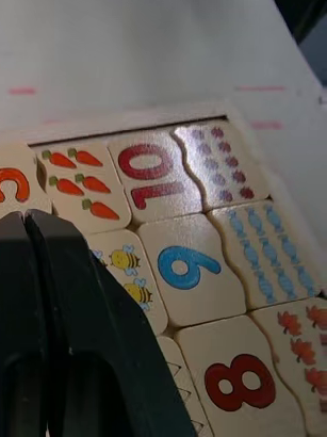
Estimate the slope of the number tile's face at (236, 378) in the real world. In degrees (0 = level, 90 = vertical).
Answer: 2°
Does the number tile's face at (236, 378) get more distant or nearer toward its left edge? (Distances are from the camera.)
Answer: nearer
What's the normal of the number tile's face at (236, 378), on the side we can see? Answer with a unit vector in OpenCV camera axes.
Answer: [0.39, -0.38, -0.84]
